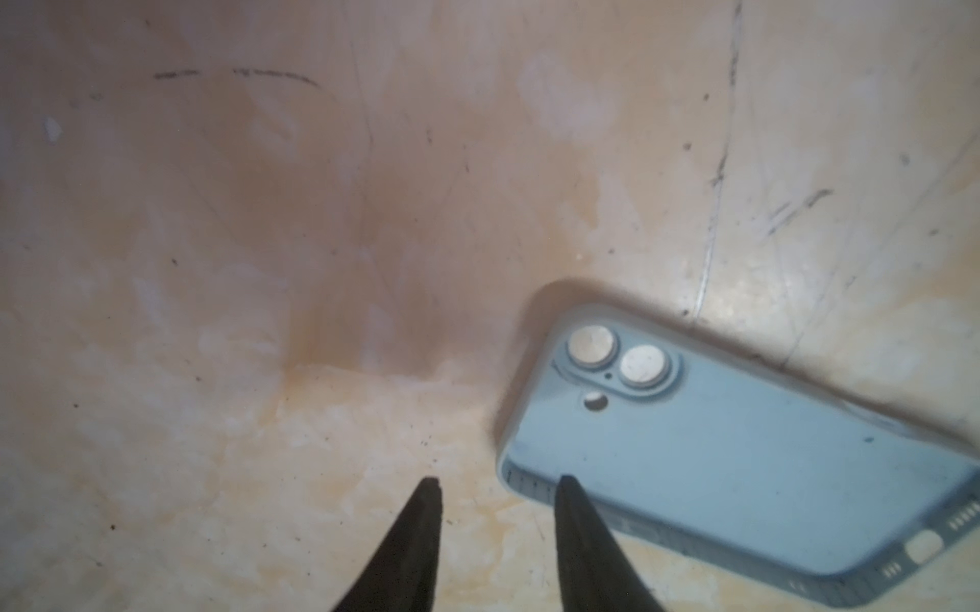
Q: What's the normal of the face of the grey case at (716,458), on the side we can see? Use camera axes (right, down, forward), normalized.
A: x=-0.13, y=0.41, z=-0.90
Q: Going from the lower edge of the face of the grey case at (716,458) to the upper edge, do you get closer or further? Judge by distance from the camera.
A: Closer.
